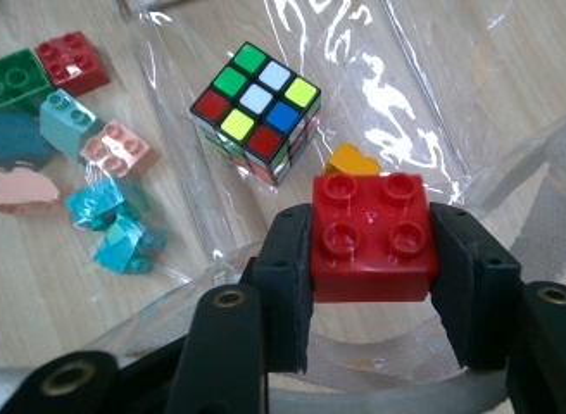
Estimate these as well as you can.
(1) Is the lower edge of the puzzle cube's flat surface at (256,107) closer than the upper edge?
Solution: yes
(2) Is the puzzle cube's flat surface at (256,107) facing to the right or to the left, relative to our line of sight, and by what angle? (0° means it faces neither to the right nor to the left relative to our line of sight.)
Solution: to the left by 6 degrees
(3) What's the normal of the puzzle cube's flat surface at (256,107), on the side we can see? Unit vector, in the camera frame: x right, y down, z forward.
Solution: x=-0.04, y=-0.18, z=-0.98
